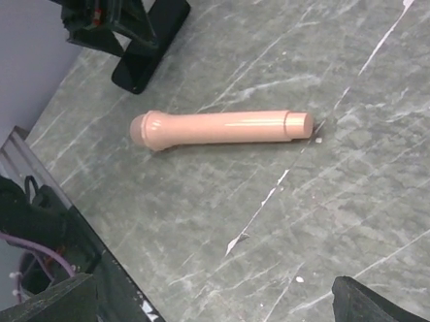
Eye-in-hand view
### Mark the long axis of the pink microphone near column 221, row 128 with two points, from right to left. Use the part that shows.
column 312, row 126 and column 130, row 131

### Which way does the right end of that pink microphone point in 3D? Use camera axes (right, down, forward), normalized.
x=0.84, y=0.01, z=-0.55

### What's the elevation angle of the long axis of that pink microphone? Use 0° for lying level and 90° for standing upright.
4 degrees

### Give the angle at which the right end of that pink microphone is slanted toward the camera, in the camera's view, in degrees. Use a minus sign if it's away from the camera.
34

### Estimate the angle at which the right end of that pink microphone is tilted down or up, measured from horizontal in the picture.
2 degrees up

